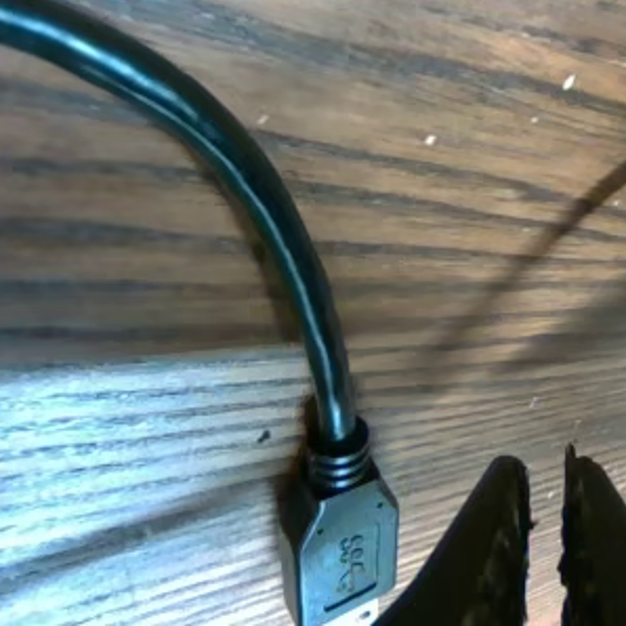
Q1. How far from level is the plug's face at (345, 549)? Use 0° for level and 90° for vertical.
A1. 7°.

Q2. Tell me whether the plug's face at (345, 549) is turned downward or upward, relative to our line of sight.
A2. Down.

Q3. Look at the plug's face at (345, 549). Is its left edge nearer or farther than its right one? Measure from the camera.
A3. Nearer.

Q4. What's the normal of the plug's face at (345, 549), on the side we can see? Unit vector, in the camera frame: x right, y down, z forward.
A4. (0.35, 0.54, -0.77)

